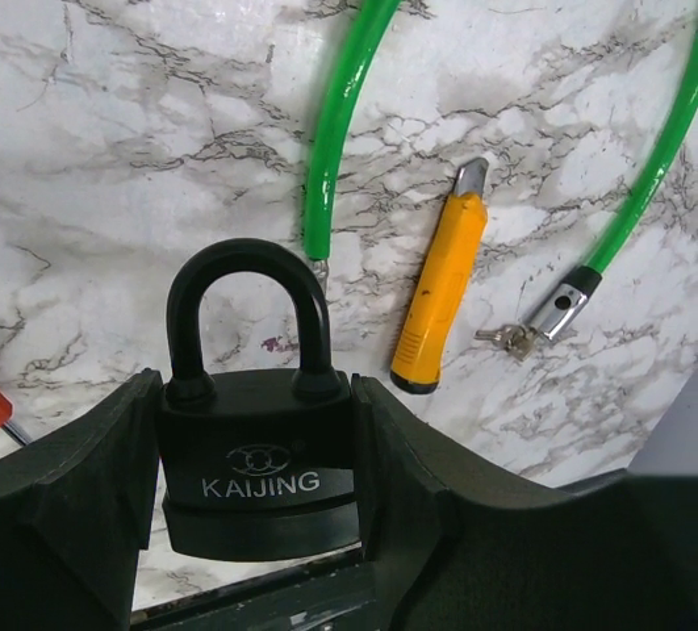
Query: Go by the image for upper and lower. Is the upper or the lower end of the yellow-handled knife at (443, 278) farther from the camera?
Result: Lower
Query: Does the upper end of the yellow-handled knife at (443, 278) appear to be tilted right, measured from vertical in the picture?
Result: Yes
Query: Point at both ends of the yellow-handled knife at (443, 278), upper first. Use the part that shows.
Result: (483, 158) and (406, 391)
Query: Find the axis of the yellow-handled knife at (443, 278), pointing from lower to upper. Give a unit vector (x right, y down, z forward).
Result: x=0.24, y=-0.91, z=-0.32
